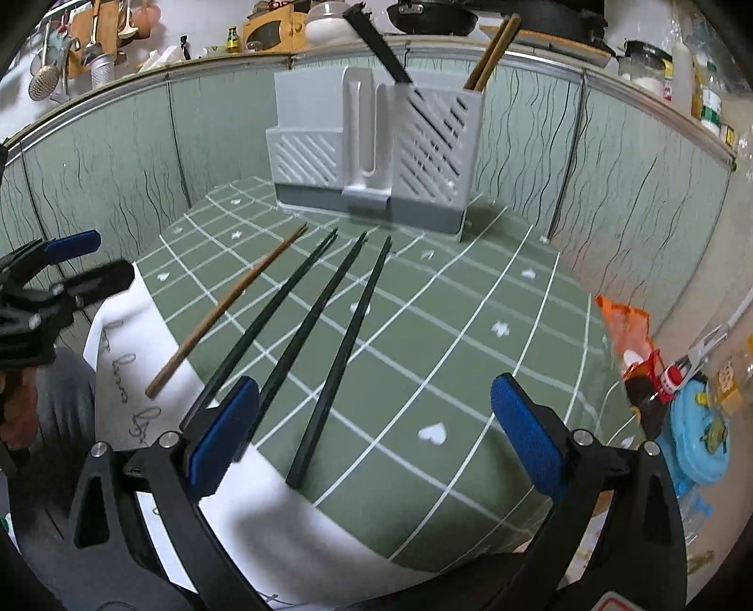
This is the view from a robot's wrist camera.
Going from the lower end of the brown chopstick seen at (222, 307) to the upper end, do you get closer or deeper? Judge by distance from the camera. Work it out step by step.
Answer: Ends: upper (306, 224); lower (147, 397)
Axis, lower to upper (right, down, forward): x=0.34, y=-0.65, z=0.68
Result: deeper
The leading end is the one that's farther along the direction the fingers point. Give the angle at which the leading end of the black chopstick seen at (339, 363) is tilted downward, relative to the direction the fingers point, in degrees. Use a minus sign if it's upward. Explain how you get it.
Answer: Ends: upper (390, 237); lower (291, 488)
Axis, lower to upper (right, down, forward): x=0.23, y=-0.67, z=0.70
Fingers: x=-0.01, y=-0.27, z=0.96
Result: -28
